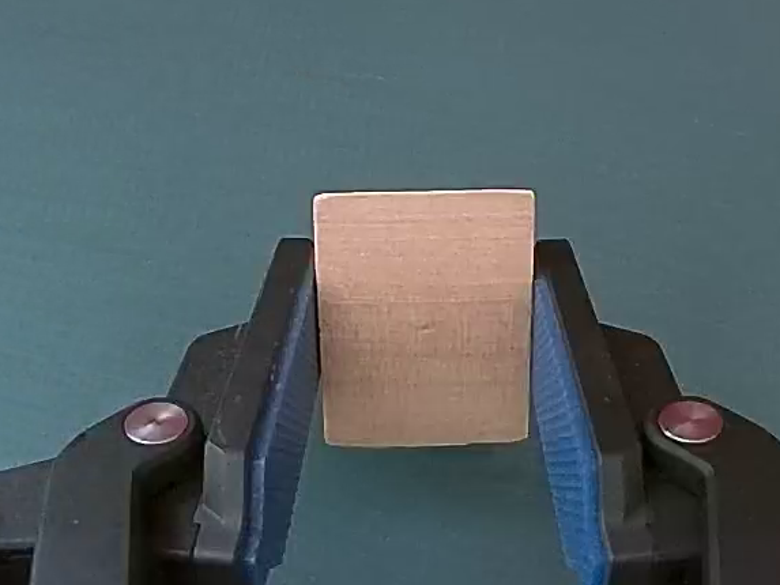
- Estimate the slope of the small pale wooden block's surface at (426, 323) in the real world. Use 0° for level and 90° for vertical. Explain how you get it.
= Normal (right, down, forward): (-0.05, 0.34, -0.94)
Up: (0.21, -0.43, -0.88)
Result: 48°
